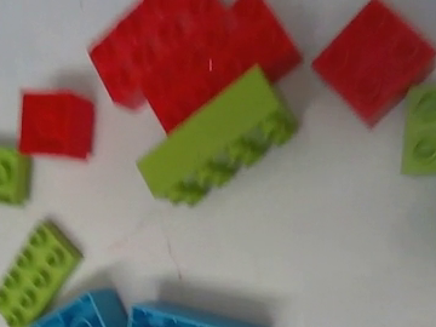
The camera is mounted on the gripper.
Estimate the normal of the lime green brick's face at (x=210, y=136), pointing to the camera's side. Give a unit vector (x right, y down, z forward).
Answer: (-0.36, -0.12, -0.93)
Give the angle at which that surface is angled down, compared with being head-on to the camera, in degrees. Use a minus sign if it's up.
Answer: -10
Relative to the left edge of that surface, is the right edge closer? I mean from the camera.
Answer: yes
